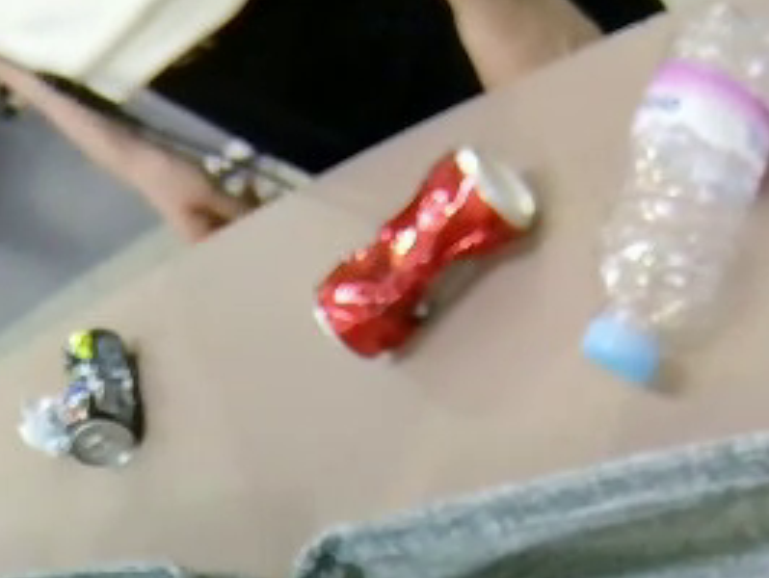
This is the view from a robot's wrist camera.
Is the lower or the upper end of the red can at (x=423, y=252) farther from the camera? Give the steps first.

Ends: upper (x=509, y=165); lower (x=336, y=339)
Axis, lower to upper (right, down, forward): x=0.63, y=-0.64, z=-0.45
Result: Lower.

